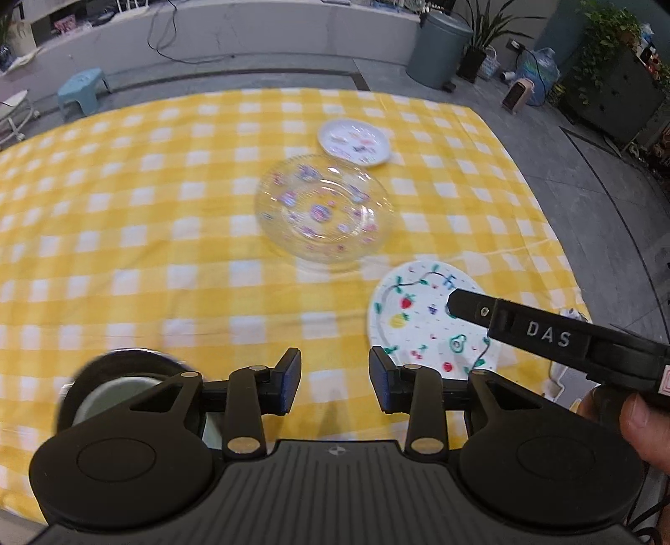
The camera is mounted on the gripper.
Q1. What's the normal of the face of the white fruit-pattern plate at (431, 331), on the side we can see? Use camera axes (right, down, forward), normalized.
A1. x=0.17, y=-0.45, z=-0.88

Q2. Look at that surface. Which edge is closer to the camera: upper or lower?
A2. The lower edge

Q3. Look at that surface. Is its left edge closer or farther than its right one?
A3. Closer

